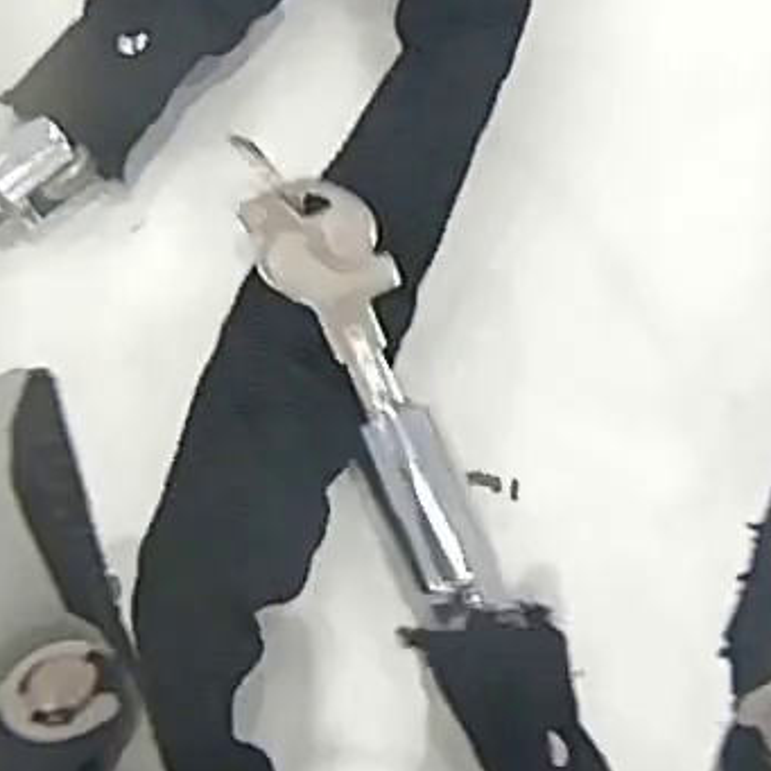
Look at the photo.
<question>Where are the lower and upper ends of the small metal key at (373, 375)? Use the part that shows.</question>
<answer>(470, 617) and (271, 123)</answer>
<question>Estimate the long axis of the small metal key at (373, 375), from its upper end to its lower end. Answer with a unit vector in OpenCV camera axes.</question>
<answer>x=0.37, y=0.91, z=-0.16</answer>
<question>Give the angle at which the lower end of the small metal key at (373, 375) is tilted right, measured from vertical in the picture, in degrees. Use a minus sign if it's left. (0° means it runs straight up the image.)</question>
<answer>22</answer>
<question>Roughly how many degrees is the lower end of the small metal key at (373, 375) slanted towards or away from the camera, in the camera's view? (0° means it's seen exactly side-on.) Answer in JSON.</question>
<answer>{"direction": "towards", "degrees": 11}</answer>
